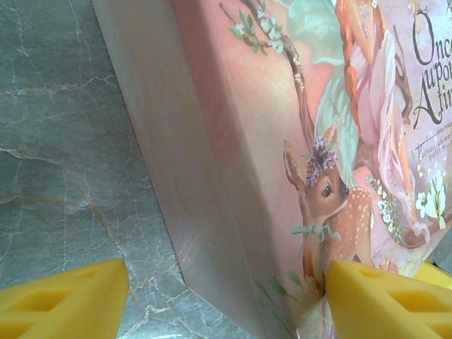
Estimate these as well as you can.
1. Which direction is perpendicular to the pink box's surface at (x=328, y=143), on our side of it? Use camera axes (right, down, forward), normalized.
(0.58, 0.00, -0.81)
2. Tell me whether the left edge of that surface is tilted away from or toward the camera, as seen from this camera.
toward the camera
